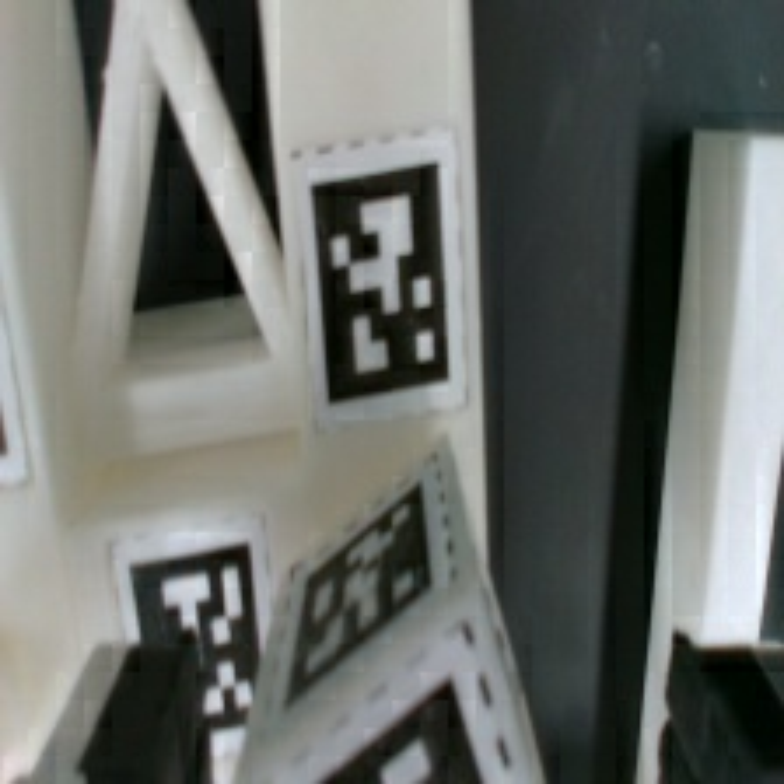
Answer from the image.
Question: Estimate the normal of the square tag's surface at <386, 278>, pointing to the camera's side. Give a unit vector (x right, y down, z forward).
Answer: x=0.07, y=0.28, z=-0.96

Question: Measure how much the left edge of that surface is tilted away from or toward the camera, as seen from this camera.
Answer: 3 degrees toward.

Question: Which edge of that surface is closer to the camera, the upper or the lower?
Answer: Upper.

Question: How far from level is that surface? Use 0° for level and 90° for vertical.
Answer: 1 degree.

